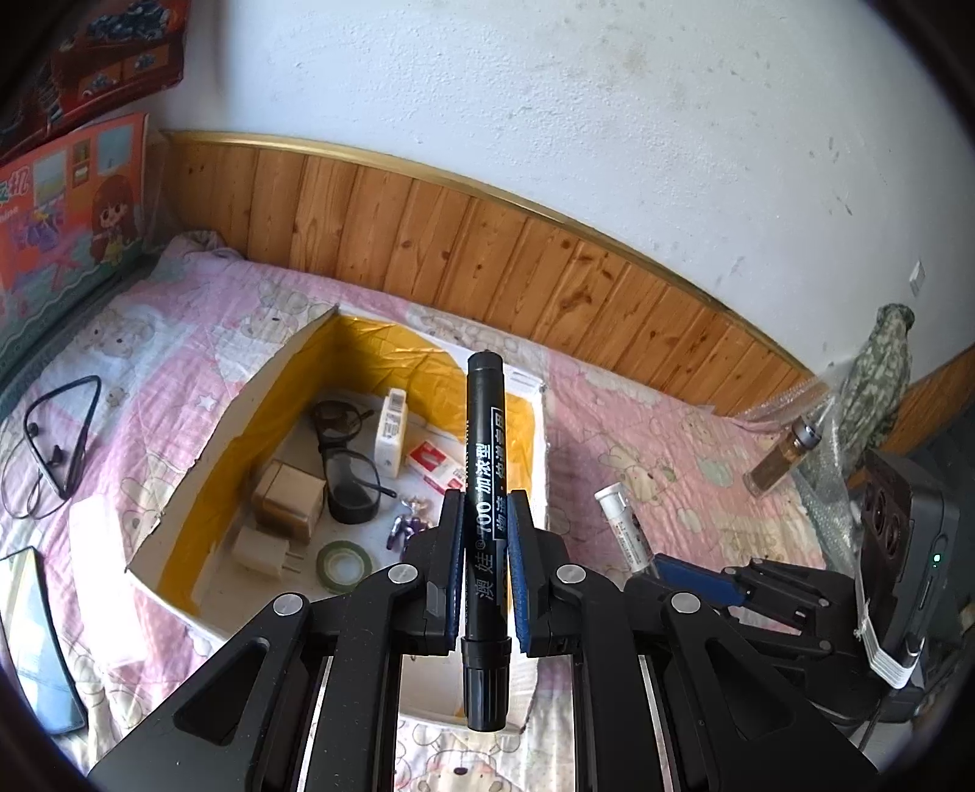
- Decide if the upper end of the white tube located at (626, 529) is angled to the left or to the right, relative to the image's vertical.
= left
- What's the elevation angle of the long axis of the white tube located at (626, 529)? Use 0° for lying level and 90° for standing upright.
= 16°
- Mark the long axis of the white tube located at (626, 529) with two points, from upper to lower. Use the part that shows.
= (607, 486) and (644, 572)
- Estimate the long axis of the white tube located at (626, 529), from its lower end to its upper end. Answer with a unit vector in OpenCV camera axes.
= (-0.38, -0.87, 0.32)
